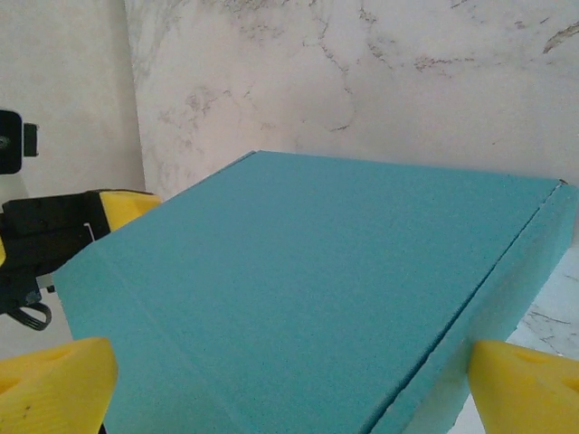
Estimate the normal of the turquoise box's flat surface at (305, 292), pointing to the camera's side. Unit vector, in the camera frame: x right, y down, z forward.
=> x=-0.27, y=-0.84, z=-0.47
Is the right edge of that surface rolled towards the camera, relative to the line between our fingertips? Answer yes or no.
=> Yes
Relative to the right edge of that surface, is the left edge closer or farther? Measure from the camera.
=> Farther
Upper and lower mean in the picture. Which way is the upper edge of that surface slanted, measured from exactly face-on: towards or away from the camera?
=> Away
